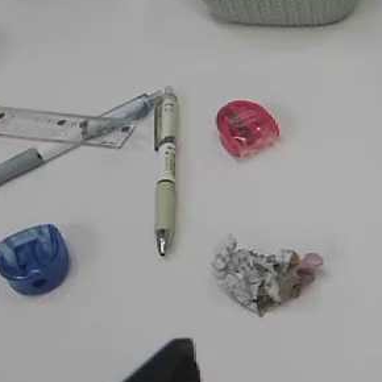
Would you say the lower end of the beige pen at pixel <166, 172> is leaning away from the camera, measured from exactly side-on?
no
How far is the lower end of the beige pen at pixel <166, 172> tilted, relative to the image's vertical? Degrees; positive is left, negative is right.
1
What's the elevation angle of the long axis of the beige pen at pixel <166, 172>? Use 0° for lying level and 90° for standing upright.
0°
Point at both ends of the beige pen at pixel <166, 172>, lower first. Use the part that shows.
<165, 256> and <167, 87>
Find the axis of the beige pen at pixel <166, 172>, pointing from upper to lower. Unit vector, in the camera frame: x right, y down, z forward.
(0.01, 0.76, -0.65)
